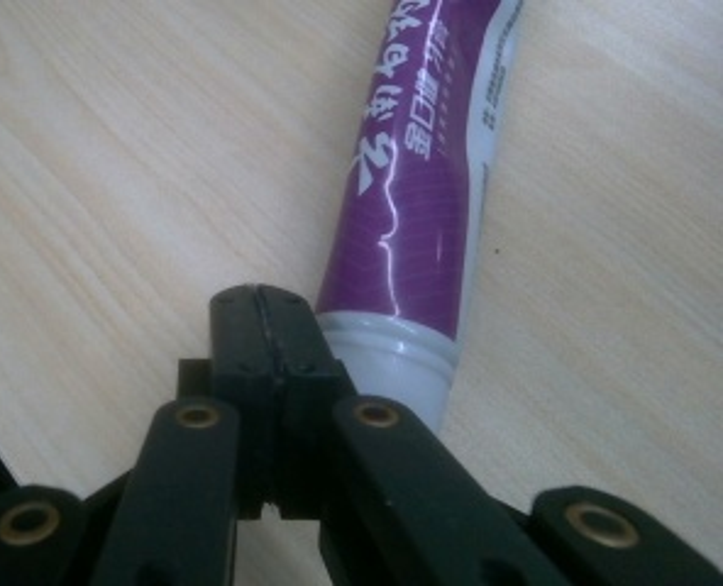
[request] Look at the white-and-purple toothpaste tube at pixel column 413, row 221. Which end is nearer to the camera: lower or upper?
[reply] Lower
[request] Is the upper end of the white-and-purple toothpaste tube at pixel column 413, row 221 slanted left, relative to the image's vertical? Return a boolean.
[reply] False
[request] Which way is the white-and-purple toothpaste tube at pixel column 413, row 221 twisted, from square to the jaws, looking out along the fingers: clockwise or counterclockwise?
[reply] Clockwise
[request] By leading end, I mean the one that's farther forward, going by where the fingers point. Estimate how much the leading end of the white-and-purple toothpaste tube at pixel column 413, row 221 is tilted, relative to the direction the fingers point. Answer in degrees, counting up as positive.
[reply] 57
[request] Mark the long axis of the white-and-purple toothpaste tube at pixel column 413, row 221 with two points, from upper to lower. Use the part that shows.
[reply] column 452, row 0 and column 377, row 415
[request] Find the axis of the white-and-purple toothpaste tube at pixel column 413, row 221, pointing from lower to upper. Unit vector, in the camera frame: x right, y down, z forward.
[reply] x=0.18, y=-0.93, z=0.32
